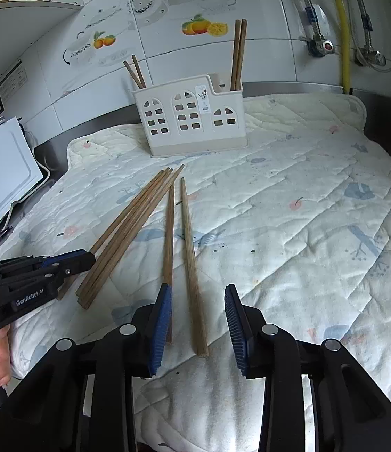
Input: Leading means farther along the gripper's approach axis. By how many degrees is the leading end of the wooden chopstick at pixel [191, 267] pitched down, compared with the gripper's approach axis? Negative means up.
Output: -27
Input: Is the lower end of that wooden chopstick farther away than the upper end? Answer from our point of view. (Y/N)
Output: N
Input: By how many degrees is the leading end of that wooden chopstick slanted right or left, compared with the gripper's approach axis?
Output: 6° left.
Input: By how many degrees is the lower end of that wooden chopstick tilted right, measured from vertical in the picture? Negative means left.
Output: 6
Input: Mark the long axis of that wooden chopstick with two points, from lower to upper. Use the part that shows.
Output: [201, 357] and [182, 177]
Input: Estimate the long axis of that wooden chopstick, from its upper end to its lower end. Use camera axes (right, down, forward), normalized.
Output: [0.09, 0.63, -0.77]
